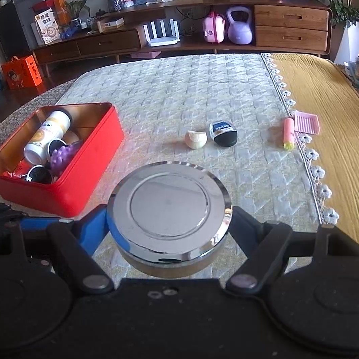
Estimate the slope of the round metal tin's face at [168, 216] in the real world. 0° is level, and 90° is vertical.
8°.

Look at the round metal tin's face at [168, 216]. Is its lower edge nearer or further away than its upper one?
Nearer.

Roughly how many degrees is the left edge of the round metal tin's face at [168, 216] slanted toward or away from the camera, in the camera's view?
5° away.

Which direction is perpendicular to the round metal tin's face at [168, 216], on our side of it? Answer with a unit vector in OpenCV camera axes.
[-0.05, -0.58, -0.81]

